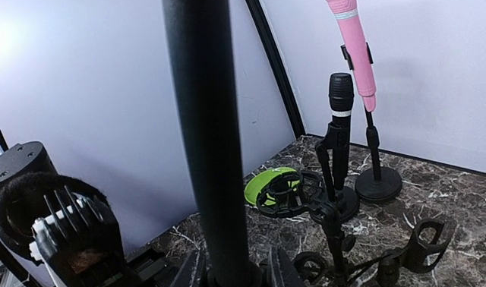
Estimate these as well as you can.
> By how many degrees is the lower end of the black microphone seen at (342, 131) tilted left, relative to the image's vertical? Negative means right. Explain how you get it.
Ends: lower (339, 190); upper (341, 73)
Result: 1
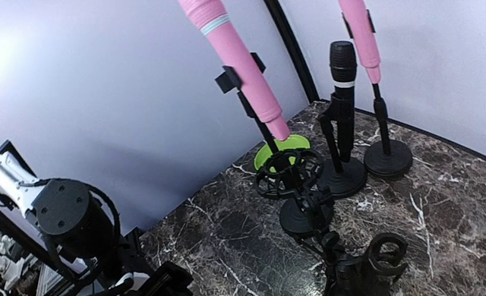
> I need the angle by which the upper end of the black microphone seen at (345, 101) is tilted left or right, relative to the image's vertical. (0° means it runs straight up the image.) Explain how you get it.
Ends: upper (341, 41); lower (345, 162)
Result: Left by 2°
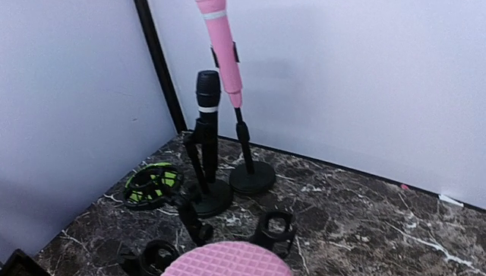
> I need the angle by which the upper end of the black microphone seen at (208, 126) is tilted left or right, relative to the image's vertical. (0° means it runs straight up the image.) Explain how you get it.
Ends: upper (207, 70); lower (211, 182)
Result: Left by 2°
